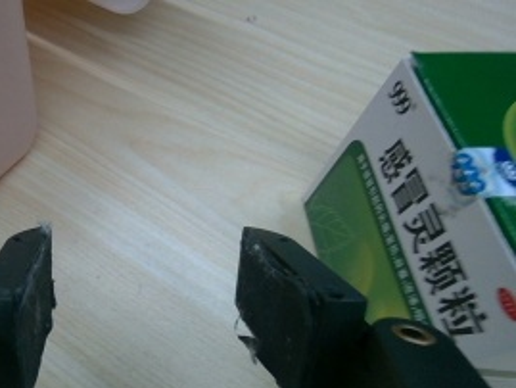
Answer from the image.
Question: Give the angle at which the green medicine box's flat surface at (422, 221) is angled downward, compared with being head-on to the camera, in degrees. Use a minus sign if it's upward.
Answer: -2

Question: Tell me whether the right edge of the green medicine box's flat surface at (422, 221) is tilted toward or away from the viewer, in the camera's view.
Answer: toward

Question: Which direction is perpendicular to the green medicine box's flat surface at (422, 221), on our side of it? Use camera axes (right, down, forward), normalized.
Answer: (-0.93, -0.03, -0.37)

